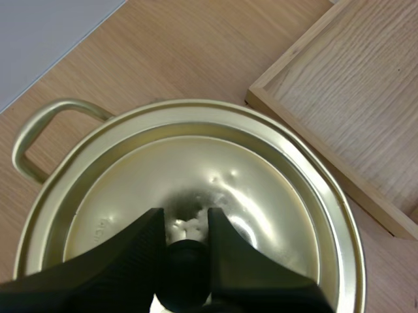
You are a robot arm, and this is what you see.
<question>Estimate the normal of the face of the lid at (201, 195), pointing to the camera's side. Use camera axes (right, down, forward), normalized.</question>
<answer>[-0.04, -0.15, -0.99]</answer>
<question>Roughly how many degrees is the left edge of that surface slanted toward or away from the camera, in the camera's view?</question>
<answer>4° away from the camera</answer>
